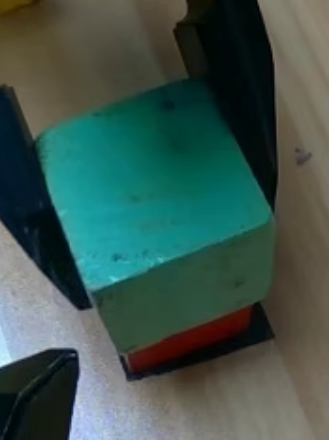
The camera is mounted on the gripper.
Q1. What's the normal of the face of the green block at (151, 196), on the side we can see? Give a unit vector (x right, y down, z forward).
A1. (-0.07, -0.53, -0.85)

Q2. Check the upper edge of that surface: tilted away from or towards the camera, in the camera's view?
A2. away from the camera

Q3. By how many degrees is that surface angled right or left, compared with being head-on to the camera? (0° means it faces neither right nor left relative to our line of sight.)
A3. left by 6 degrees

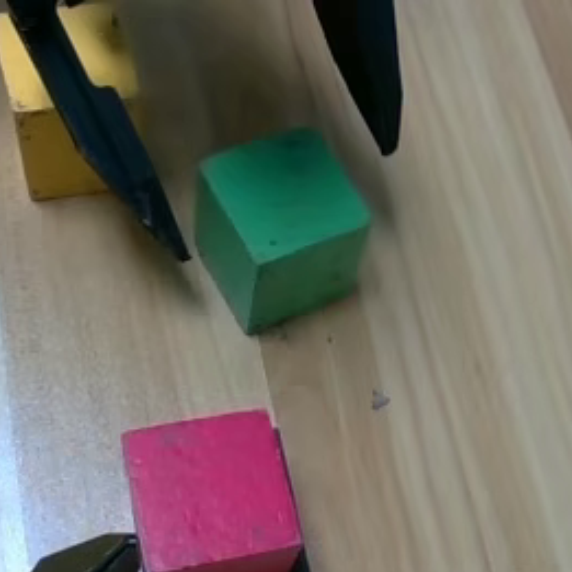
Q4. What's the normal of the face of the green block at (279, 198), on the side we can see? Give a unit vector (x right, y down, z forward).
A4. (0.13, -0.59, -0.80)

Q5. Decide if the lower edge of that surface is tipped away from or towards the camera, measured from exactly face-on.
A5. towards the camera

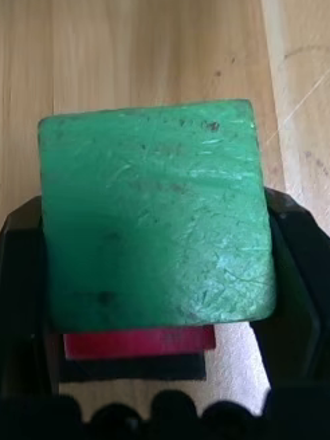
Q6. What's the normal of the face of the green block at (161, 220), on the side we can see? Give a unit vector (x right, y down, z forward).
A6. (0.07, -0.15, -0.99)

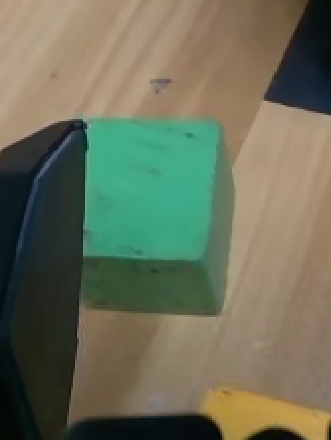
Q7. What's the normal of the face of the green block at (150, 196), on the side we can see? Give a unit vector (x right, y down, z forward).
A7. (-0.16, -0.40, -0.90)

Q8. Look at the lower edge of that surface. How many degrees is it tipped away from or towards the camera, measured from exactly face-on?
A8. towards the camera by 26 degrees

